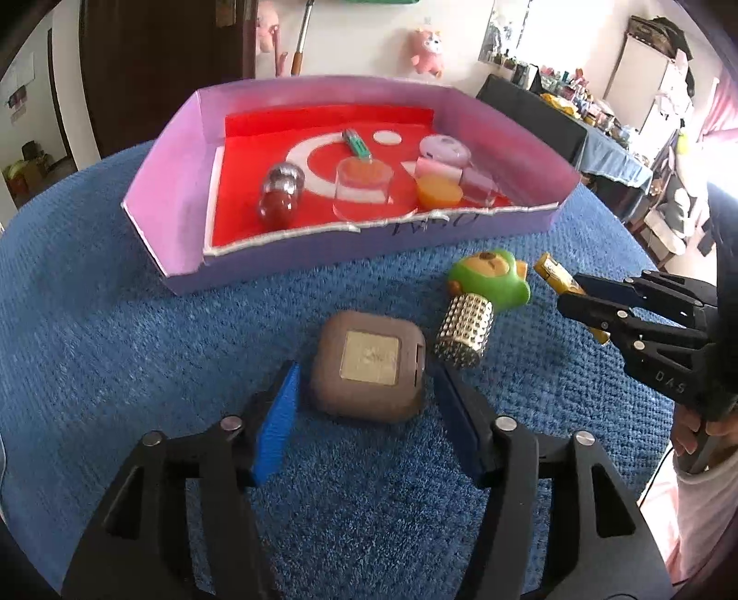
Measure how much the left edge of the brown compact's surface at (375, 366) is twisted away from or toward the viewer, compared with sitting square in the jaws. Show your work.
Normal (right, down, forward): x=0.13, y=-0.50, z=-0.86
Line between the fingertips: x=1.00, y=0.01, z=0.02
Result: Toward by 6°.

